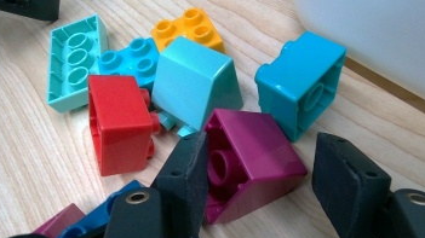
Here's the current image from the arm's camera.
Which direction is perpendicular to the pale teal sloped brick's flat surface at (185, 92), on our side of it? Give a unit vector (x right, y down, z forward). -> x=-0.59, y=0.13, z=-0.80
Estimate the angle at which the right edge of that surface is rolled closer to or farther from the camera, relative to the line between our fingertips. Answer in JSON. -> {"direction": "closer", "degrees": 31}
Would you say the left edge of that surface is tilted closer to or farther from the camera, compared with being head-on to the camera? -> farther
